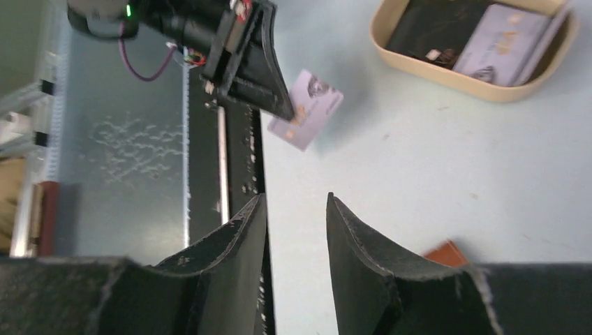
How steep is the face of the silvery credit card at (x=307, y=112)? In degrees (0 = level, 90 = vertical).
39 deg
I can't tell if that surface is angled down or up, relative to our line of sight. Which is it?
down
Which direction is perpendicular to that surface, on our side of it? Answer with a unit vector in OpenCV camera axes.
x=-0.13, y=0.43, z=-0.89
